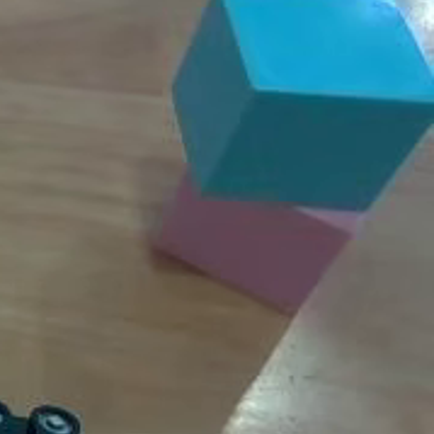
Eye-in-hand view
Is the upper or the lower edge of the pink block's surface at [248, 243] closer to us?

Upper.

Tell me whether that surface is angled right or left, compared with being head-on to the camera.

Left.

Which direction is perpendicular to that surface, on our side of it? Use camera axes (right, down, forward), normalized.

(-0.34, 0.67, -0.67)

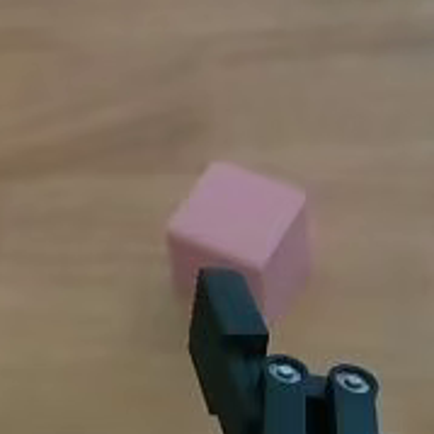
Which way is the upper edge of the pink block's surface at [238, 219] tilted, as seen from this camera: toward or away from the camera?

Away.

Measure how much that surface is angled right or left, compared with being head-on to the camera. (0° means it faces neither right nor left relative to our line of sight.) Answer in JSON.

{"direction": "left", "degrees": 5}

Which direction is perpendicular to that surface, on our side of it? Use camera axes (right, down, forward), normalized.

(-0.09, -0.63, -0.77)

